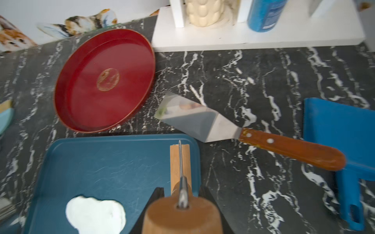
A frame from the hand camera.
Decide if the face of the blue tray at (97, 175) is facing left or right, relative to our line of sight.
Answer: Left.
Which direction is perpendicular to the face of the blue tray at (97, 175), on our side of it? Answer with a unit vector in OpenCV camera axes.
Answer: [-0.17, -0.33, -0.93]
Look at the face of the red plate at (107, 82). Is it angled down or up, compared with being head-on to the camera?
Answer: Up.
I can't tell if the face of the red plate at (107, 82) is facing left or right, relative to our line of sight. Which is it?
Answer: Left.
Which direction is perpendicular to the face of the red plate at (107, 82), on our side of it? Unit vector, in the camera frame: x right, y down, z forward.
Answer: [-0.18, -0.31, -0.93]
